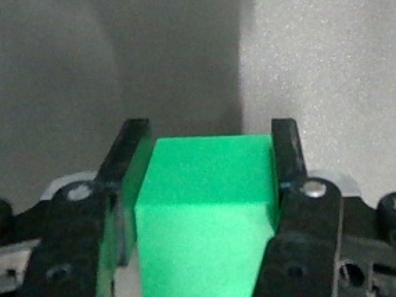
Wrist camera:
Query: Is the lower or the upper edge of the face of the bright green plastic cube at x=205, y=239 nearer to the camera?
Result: upper
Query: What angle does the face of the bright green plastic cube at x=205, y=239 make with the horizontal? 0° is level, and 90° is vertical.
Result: 10 degrees
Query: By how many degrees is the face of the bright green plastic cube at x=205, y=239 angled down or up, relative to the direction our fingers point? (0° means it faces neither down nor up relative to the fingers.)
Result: down by 6 degrees
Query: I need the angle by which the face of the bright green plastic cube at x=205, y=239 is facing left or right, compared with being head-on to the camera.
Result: left by 6 degrees
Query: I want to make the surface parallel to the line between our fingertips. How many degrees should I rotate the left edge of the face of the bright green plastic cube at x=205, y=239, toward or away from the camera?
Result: turn it toward the camera by 1 degree
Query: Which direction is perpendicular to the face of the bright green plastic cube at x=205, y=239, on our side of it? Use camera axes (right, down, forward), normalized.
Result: x=-0.10, y=0.49, z=-0.86
